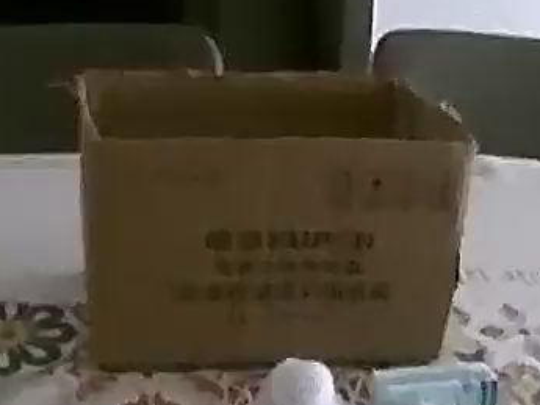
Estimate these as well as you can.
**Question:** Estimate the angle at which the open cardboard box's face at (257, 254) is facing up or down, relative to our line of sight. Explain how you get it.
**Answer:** Normal (right, down, forward): x=0.18, y=0.41, z=-0.89
Result: Down by 28°

